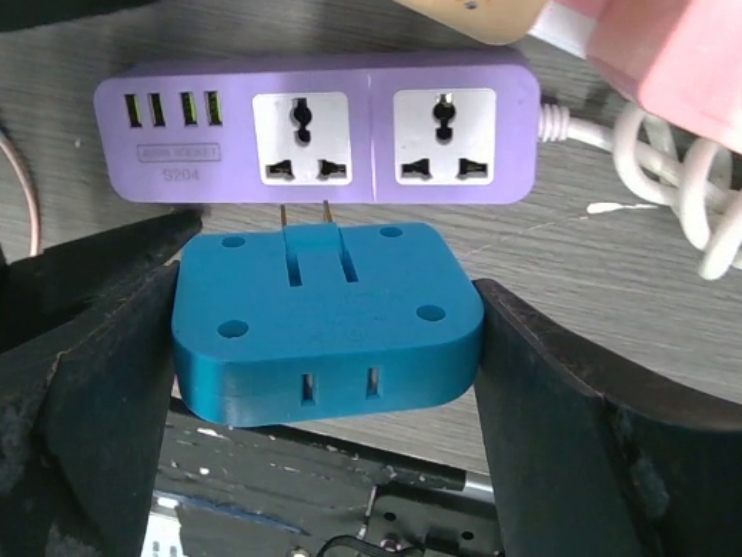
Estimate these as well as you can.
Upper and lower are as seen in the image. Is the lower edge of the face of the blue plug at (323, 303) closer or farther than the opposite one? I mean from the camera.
Closer.
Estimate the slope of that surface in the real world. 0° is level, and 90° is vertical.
84°.
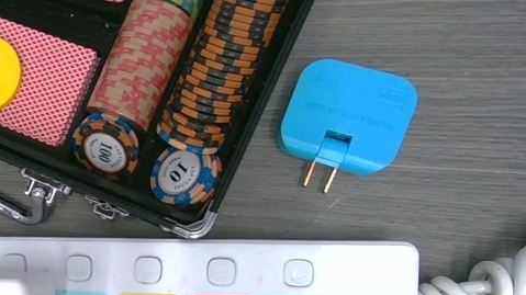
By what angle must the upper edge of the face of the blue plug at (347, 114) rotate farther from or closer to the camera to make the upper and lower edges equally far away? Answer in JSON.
{"turn": "closer", "degrees": 16}
